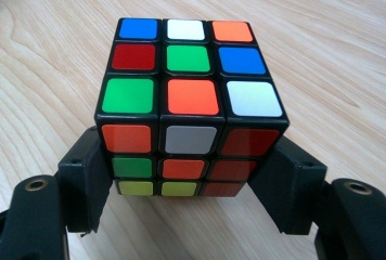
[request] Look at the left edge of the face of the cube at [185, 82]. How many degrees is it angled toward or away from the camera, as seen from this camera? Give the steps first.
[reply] Normal (right, down, forward): [0.15, -0.52, -0.84]
Result: 9° toward
